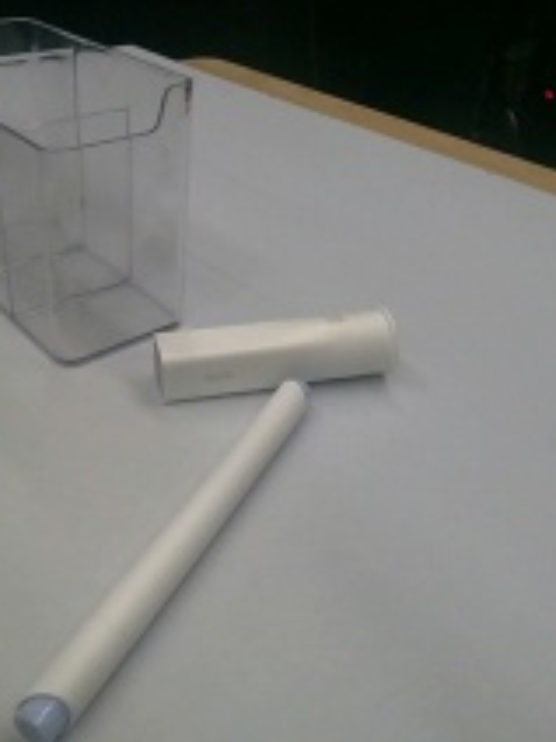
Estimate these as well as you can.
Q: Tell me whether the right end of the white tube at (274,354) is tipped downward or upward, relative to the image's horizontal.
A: Up
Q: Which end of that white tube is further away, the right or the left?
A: Right
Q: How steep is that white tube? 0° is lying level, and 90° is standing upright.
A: 4 degrees
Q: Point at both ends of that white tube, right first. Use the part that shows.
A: (395,337) and (157,371)
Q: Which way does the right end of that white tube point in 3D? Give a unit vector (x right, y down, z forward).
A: (0.95, -0.14, 0.26)
